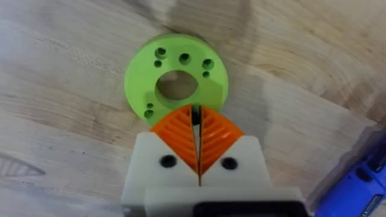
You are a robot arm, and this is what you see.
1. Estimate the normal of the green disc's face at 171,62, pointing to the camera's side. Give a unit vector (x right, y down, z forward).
x=0.05, y=0.50, z=-0.87
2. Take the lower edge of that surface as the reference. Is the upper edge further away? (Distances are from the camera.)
No
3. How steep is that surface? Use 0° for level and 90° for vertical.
1 degree
